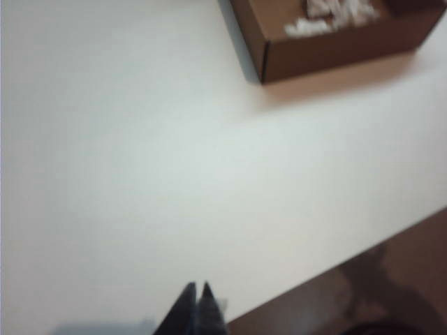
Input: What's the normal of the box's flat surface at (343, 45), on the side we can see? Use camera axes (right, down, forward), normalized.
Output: (0.24, 0.89, -0.38)
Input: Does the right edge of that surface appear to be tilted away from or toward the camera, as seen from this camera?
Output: Away.
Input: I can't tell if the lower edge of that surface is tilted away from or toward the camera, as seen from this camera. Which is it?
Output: Away.
